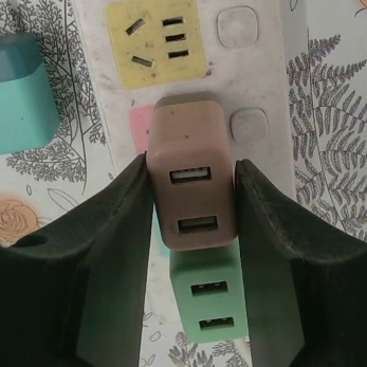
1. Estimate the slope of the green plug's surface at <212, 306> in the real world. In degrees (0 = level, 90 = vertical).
4°.
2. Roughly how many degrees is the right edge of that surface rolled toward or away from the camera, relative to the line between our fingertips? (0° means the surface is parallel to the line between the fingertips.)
1° away.
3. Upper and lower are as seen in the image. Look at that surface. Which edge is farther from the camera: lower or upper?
Lower.
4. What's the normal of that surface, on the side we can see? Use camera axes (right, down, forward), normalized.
(-0.02, 0.54, -0.84)
